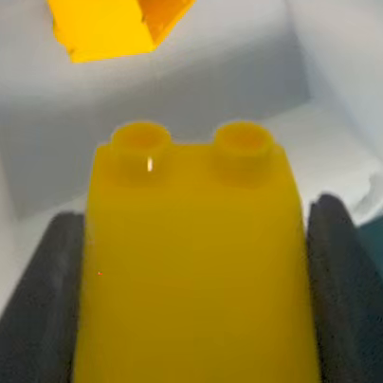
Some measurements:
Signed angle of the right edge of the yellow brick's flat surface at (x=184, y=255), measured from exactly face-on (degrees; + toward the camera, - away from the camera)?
1
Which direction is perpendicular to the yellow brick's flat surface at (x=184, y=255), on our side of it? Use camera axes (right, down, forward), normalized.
x=-0.01, y=-0.20, z=-0.98
